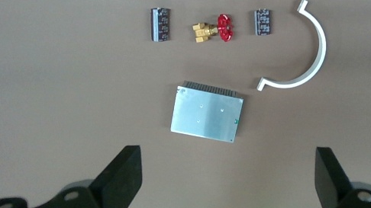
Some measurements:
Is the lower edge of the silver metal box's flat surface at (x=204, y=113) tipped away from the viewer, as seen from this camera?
yes
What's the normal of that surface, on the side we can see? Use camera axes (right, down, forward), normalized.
x=-0.18, y=0.37, z=-0.91
